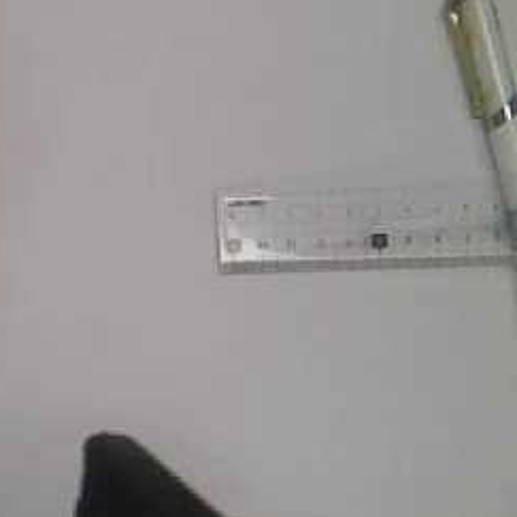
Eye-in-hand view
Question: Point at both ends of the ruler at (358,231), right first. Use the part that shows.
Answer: (514,225) and (217,236)

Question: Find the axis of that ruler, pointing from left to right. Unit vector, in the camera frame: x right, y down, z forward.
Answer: (0.93, -0.04, 0.36)

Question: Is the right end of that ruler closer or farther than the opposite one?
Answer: Farther.

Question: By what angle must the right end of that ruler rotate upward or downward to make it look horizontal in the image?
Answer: Turn it down by 2°.

